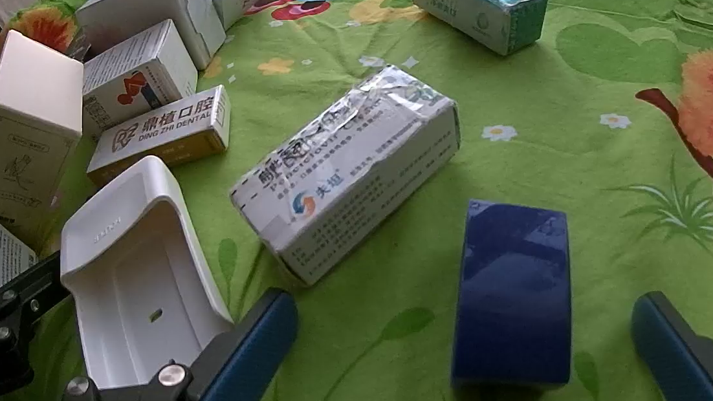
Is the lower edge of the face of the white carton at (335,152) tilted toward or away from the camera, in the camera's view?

toward

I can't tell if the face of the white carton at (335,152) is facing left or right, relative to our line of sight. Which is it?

left

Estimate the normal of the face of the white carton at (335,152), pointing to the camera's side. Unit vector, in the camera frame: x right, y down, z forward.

(-0.24, -0.53, -0.81)

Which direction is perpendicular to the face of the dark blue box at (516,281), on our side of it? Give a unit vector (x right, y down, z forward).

(-0.17, -0.54, -0.82)

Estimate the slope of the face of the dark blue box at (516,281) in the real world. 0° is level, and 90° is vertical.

3 deg

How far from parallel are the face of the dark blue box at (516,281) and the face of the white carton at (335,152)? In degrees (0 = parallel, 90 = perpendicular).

4 deg

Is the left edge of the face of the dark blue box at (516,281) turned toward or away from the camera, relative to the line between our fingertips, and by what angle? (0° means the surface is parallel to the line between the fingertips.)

toward by 3 deg

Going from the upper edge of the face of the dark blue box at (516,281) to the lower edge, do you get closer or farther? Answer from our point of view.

closer

